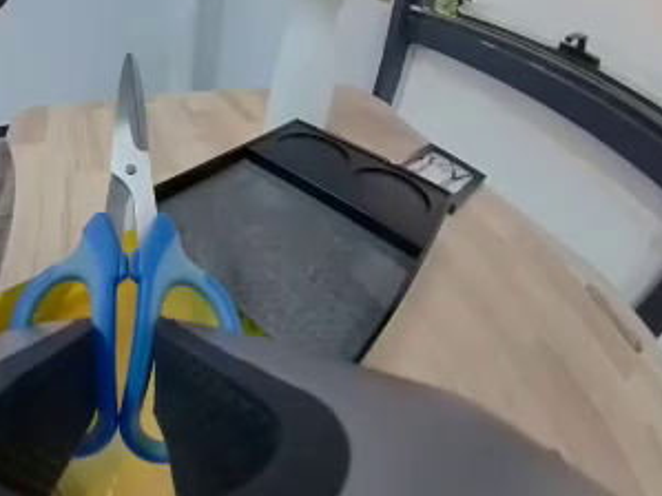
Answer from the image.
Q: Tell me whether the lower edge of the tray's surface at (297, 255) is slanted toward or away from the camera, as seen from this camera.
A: toward
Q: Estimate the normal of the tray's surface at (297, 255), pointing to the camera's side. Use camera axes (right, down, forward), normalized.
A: [0.32, -0.67, -0.66]
